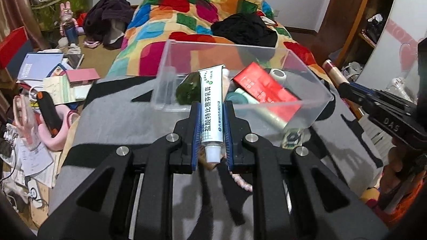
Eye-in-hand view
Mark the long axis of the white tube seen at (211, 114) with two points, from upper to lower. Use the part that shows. (210, 65) and (213, 162)
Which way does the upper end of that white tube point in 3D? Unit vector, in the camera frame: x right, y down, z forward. (-0.02, -0.96, 0.28)
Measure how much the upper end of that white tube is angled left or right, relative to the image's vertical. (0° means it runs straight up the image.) 1° left
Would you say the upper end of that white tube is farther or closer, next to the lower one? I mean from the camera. farther
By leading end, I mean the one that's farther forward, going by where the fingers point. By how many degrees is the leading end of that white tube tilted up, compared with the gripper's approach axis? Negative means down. 39
